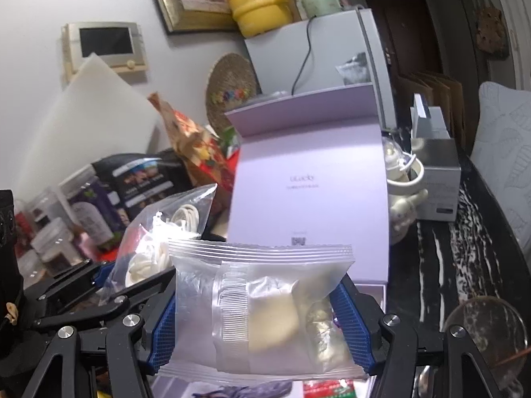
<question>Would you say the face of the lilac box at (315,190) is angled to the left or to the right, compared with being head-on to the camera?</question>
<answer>to the left</answer>
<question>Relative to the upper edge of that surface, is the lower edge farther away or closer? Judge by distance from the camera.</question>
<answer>closer</answer>
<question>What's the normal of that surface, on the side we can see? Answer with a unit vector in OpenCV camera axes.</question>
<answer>x=-0.45, y=-0.31, z=-0.83</answer>
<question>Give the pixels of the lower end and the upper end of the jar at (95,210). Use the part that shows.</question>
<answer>(118,246) and (75,172)</answer>
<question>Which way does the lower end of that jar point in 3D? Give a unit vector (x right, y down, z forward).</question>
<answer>x=0.29, y=0.85, z=0.44</answer>
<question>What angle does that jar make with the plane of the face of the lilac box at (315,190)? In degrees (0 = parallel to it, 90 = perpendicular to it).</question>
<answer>50 degrees</answer>
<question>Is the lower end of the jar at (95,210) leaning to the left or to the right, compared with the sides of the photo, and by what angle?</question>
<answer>30 degrees to the right</answer>
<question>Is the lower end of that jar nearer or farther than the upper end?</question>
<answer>farther</answer>
